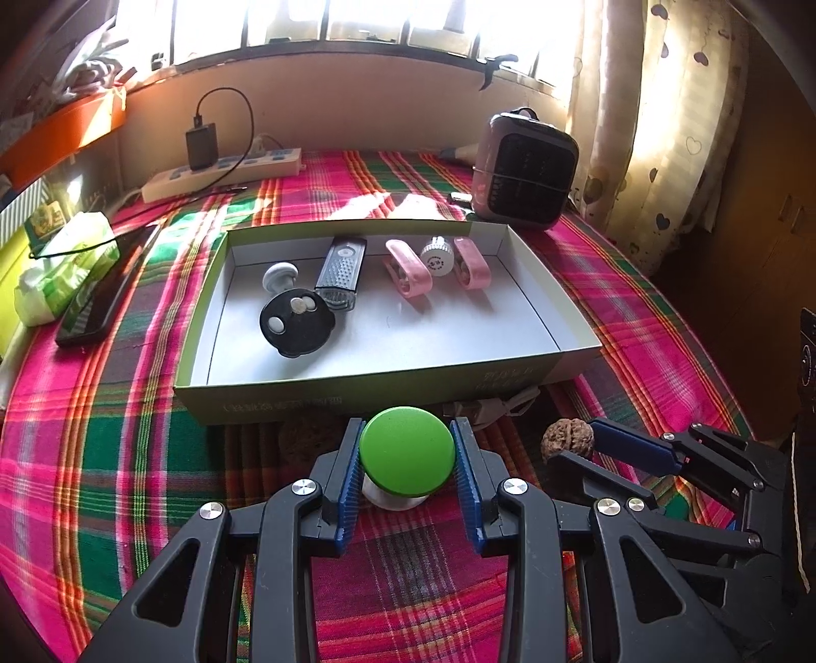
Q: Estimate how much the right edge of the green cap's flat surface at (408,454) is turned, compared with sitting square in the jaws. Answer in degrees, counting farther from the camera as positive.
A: 5
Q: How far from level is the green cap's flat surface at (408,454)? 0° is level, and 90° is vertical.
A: 3°
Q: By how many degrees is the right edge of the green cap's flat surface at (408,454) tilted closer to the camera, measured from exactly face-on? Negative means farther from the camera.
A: -6
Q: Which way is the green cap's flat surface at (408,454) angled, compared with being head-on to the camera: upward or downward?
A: up
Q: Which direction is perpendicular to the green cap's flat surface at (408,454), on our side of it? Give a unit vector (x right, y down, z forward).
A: (0.10, -0.68, -0.73)
